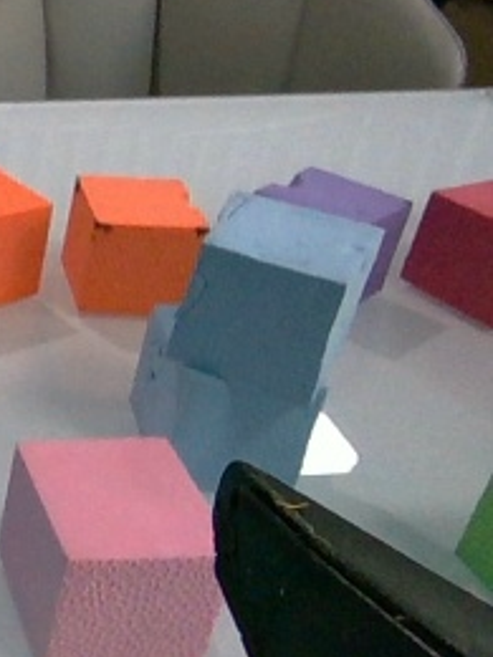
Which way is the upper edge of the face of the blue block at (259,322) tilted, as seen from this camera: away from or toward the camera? toward the camera
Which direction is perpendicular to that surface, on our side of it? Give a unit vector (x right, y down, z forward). [-0.23, 0.41, -0.88]
